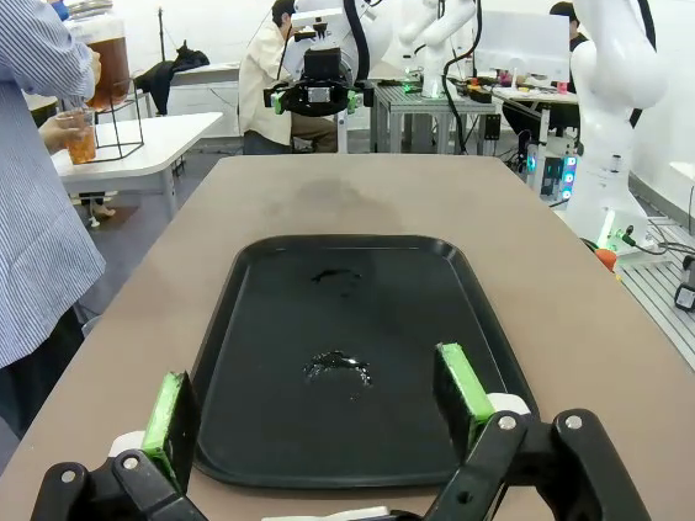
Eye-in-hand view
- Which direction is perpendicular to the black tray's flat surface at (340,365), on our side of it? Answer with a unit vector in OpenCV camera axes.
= (0.03, -0.86, -0.51)
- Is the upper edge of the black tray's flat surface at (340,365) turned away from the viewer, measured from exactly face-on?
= yes
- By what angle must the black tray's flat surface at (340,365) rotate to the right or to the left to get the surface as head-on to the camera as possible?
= turn it 2 degrees to the left
